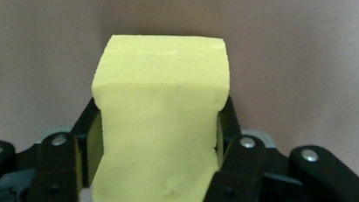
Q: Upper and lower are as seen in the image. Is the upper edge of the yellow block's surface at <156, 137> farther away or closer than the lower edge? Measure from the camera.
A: closer
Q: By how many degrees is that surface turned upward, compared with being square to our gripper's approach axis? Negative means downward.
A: -4
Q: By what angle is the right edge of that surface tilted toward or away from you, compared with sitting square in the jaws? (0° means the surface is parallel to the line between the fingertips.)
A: toward by 1 deg
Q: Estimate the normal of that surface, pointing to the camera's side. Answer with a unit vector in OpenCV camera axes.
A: [-0.02, 0.45, -0.89]
